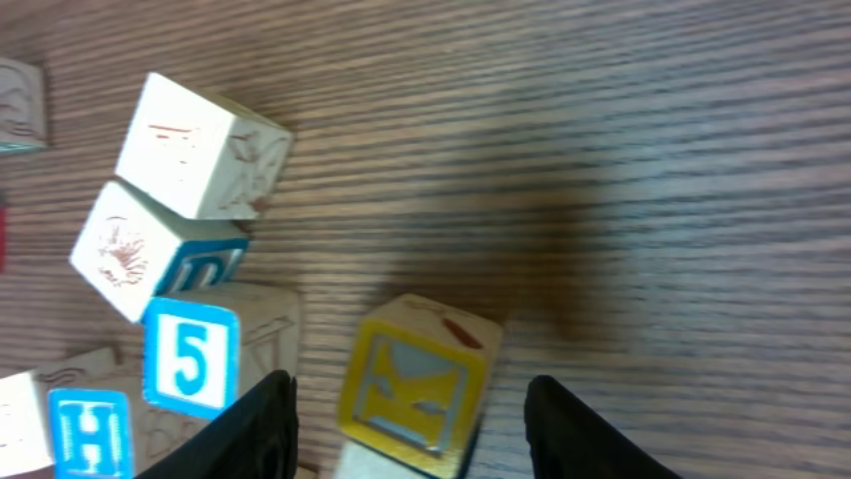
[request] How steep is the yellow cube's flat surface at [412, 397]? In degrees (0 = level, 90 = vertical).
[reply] 7 degrees
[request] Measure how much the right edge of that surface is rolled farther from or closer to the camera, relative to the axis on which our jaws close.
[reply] 14 degrees closer to the camera
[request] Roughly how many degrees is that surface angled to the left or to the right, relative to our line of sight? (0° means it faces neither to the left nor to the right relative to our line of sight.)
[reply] 15 degrees to the left
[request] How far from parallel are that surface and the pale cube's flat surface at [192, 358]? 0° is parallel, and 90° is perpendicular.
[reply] 7 degrees
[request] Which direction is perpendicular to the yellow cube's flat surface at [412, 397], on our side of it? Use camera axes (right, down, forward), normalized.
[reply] [-0.23, -0.08, -0.97]
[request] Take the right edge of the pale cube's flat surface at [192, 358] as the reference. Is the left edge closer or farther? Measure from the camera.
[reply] farther
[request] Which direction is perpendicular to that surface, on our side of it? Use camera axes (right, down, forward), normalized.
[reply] [-0.26, 0.04, -0.96]
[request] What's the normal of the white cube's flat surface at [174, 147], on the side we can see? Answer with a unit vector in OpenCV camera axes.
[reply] [-0.26, 0.04, -0.97]
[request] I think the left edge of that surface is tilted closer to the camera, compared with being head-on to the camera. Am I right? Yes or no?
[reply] no
